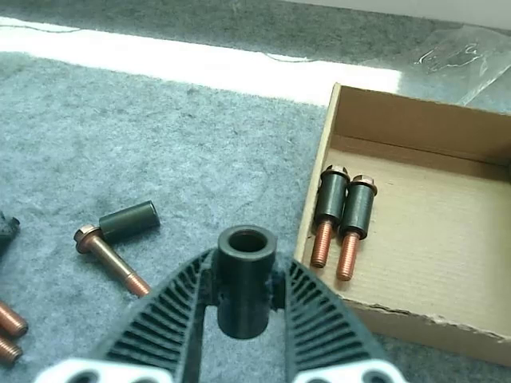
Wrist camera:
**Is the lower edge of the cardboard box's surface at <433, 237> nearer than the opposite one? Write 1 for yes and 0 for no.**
1

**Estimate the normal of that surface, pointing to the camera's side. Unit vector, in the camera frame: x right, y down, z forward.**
(0.00, -0.57, -0.82)

